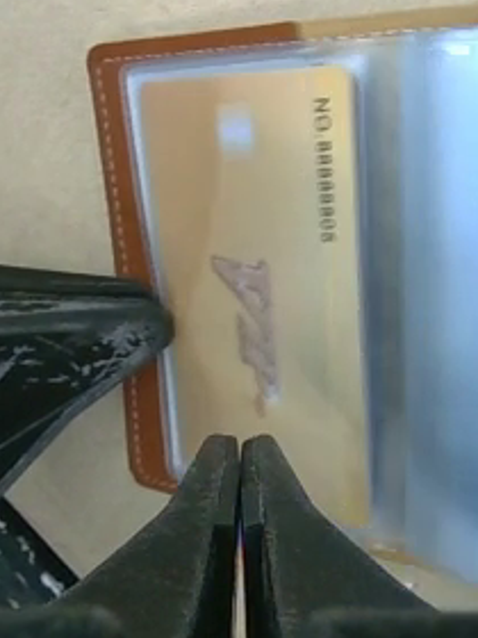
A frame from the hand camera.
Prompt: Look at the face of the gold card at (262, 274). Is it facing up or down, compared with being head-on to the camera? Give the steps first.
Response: Normal (right, down, forward): x=-0.70, y=0.27, z=-0.66
Result: down

